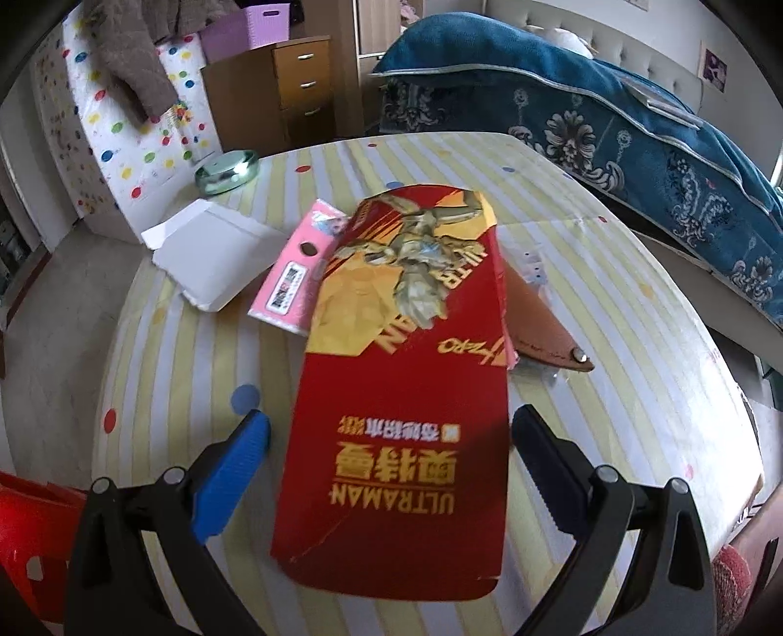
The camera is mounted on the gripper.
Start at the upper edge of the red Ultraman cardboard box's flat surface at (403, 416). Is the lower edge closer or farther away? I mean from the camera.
Closer.
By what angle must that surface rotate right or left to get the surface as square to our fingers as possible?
Turn it right by 3°.
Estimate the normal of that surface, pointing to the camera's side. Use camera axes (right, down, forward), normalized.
(-0.02, -0.52, -0.85)
